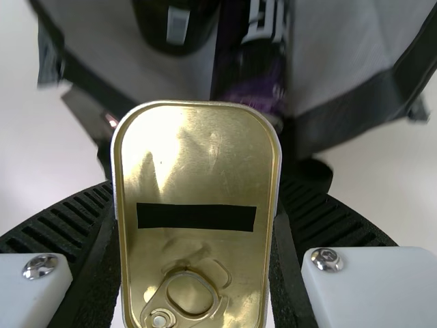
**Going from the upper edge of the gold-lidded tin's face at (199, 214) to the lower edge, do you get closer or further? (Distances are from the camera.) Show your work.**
Normal (right, down, forward): (0.02, 0.14, -0.99)
Result: further

